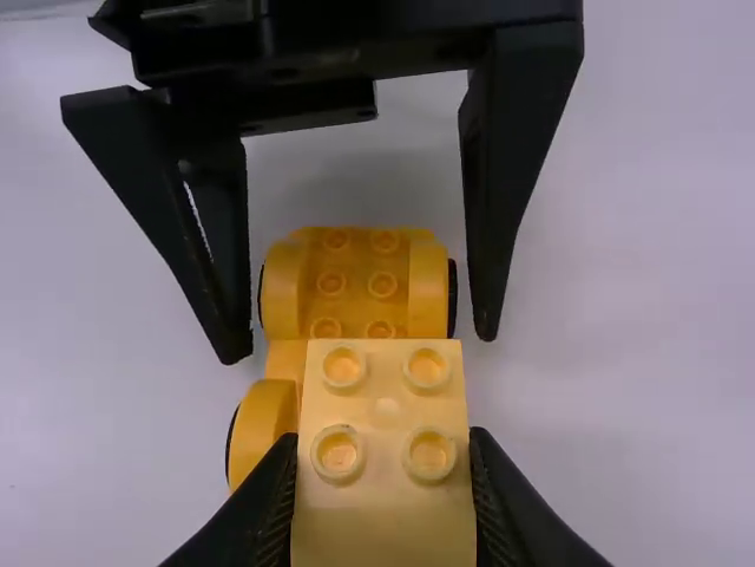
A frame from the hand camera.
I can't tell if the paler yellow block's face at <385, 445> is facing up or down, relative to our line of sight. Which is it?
Up.
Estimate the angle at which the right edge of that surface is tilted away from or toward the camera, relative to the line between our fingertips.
0°.
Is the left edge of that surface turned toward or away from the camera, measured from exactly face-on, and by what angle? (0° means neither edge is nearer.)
0°.
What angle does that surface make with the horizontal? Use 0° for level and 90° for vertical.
5°.
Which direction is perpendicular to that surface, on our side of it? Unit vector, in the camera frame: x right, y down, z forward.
(-0.02, -0.54, -0.84)
